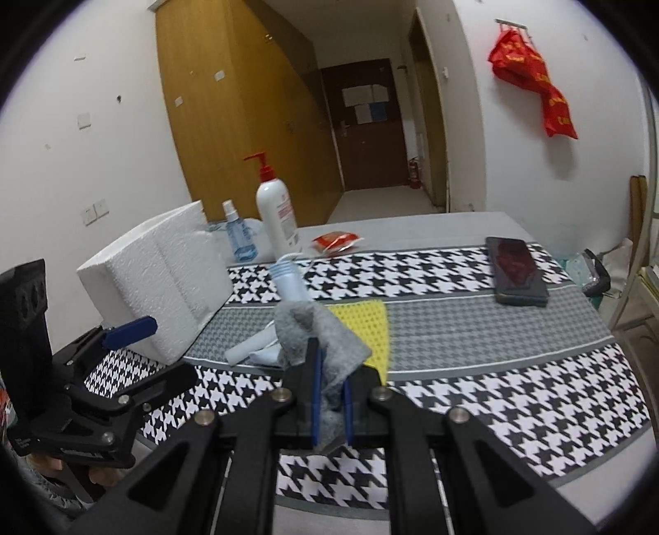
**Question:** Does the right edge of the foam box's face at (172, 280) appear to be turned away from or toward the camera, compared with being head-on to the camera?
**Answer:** away

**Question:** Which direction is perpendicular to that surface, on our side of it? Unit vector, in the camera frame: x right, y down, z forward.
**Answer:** x=0.95, y=-0.04, z=-0.31

